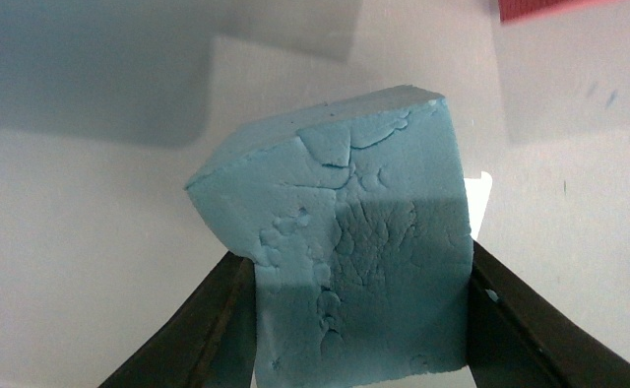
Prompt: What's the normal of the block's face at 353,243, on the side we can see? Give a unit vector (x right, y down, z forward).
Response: [-0.02, 0.25, -0.97]

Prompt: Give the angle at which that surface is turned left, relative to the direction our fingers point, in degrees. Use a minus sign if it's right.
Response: 2

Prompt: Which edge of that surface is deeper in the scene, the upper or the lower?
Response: The lower edge.

